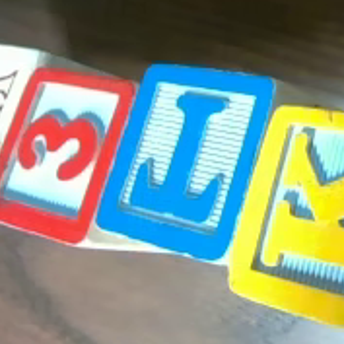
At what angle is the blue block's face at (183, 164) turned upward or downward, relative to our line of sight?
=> 12° upward.
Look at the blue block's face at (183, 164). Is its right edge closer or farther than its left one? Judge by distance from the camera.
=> Closer.
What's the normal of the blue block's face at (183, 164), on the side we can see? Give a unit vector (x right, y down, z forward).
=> x=-0.67, y=-0.15, z=-0.73
